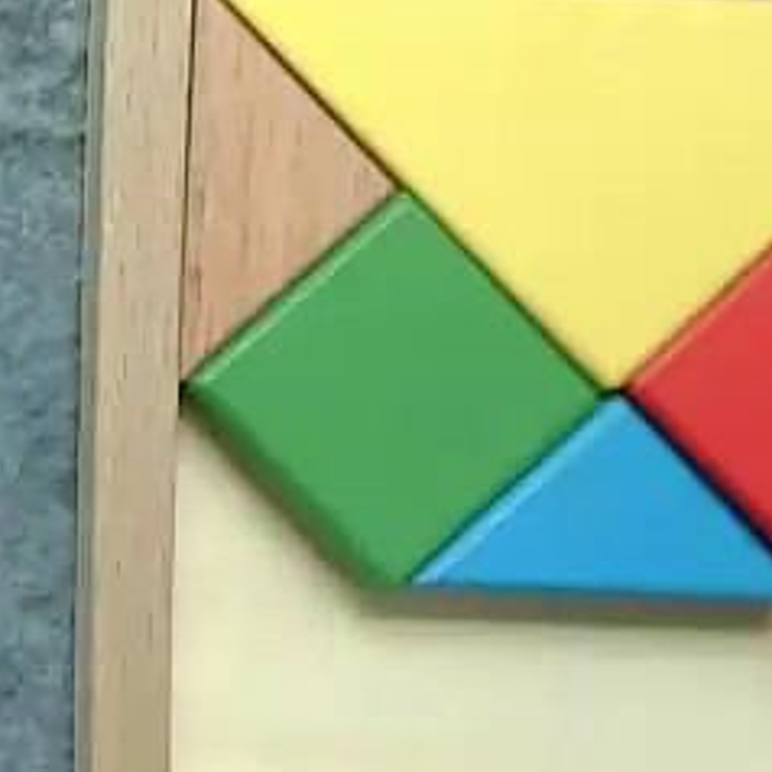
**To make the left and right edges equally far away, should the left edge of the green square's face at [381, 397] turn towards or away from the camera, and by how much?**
turn it away from the camera by 22 deg

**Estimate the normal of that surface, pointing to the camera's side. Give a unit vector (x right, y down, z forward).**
[0.37, -0.06, -0.93]

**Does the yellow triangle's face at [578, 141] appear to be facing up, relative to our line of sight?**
yes

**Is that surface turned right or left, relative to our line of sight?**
right

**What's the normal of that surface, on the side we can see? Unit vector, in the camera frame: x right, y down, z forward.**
[0.38, -0.08, -0.92]

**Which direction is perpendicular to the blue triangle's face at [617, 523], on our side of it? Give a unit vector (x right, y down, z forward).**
[0.39, -0.03, -0.92]

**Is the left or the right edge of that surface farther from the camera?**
right

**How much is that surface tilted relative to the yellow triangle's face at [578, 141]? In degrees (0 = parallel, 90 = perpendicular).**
3 deg

